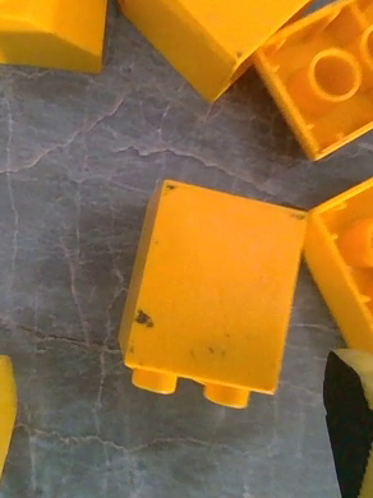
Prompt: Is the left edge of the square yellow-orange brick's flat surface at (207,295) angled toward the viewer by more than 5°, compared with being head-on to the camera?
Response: yes

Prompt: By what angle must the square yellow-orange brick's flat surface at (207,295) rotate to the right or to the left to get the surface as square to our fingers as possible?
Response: turn it to the left by 11°

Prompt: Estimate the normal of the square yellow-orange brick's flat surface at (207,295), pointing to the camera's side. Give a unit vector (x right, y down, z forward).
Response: (0.19, -0.01, -0.98)

